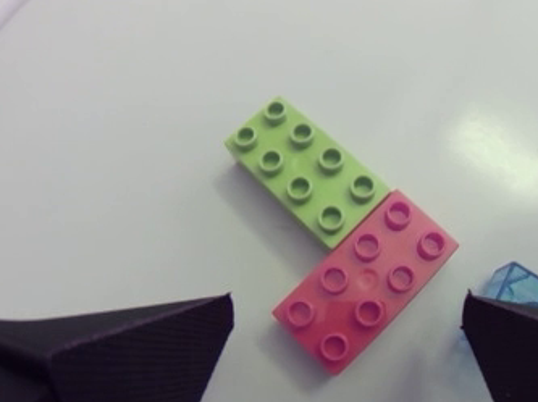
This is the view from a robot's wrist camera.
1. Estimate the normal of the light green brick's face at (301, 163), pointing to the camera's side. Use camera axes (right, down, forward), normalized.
(-0.22, -0.35, -0.91)
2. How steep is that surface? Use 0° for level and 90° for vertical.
1 degree
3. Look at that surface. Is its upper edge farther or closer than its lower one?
farther
